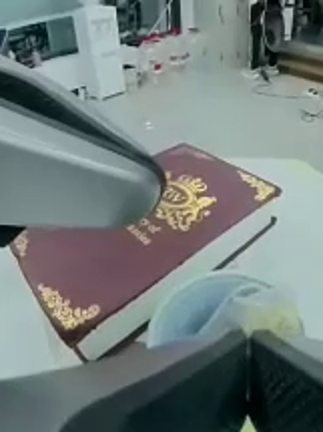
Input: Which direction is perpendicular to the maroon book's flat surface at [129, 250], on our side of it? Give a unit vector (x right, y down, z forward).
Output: (-0.16, -0.76, -0.63)
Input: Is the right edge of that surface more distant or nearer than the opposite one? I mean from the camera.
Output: Nearer.
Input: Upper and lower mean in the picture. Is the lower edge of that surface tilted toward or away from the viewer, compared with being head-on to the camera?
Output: Toward the viewer.
